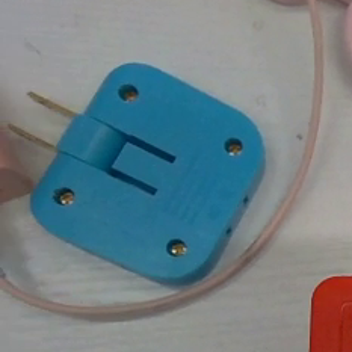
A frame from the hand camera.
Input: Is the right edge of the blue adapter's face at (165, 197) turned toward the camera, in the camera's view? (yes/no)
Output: yes
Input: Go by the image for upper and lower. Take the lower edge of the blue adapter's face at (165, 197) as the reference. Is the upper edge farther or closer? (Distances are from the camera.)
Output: farther
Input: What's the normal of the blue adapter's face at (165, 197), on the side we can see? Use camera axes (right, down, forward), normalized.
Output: x=-0.16, y=-0.30, z=-0.94
